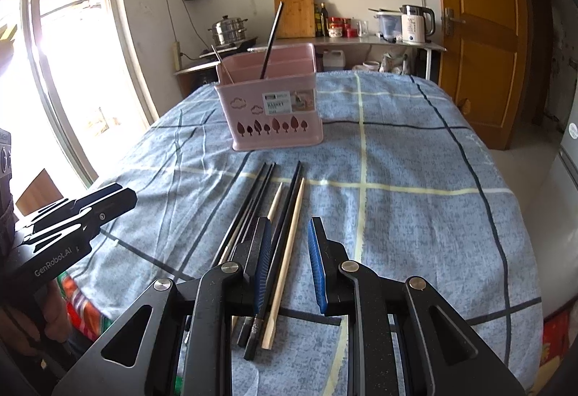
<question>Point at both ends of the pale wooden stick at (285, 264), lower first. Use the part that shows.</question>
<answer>(264, 349) and (303, 178)</answer>
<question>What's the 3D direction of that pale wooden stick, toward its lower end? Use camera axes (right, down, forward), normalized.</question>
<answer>[-0.19, 0.74, -0.65]</answer>
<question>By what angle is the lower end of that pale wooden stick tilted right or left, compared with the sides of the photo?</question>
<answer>13 degrees left</answer>
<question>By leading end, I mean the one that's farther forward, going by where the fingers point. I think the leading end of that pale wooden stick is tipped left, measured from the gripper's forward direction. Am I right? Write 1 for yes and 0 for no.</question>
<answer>0</answer>
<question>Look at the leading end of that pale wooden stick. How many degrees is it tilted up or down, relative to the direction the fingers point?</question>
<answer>26 degrees up</answer>
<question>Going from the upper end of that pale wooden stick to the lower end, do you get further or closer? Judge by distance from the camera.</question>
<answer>closer</answer>
